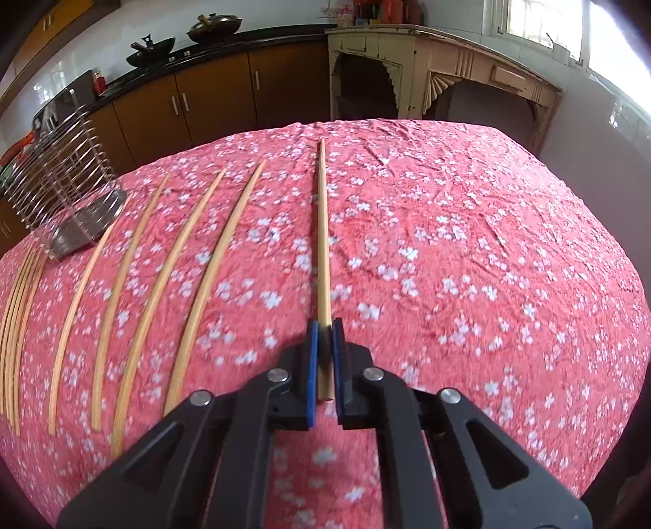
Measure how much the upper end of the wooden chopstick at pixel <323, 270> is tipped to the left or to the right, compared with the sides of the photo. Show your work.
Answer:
Ends: upper <321, 139>; lower <326, 400>
Result: 1 degree to the left.
